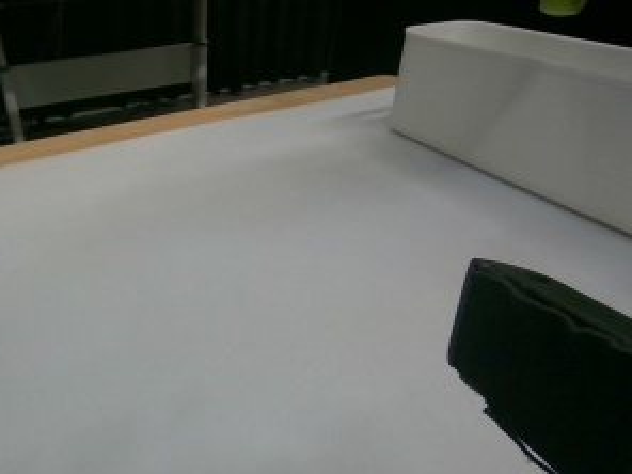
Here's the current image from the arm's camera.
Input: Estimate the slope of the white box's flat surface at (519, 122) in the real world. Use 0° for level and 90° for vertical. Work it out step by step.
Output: Normal (right, down, forward): (-0.77, 0.29, -0.57)
Up: (0.15, -0.83, -0.54)
Result: 87 degrees
